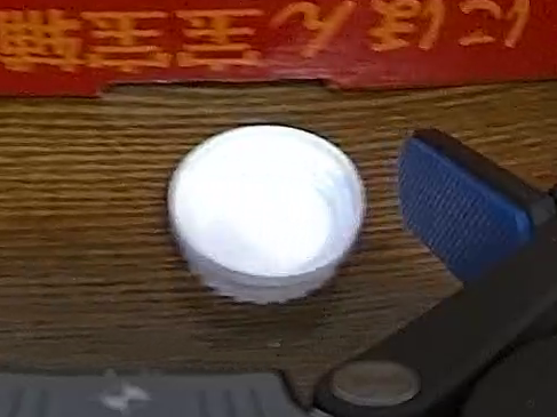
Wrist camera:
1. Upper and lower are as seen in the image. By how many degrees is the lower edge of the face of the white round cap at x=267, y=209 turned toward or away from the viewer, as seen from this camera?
33 deg toward the viewer
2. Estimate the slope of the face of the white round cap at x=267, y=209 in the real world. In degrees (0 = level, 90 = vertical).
3 deg
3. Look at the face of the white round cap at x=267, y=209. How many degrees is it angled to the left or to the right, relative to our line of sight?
4 deg to the right
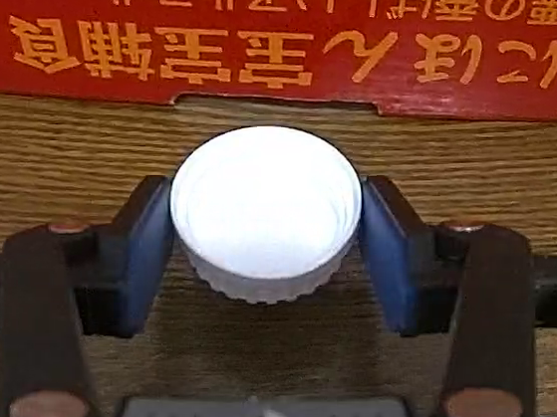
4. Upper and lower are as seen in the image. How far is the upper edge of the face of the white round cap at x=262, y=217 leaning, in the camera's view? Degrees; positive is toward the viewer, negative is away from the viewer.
-32
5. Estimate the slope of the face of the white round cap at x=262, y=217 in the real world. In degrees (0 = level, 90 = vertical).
6 deg
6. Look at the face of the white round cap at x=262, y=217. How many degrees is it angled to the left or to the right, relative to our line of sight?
2 deg to the right
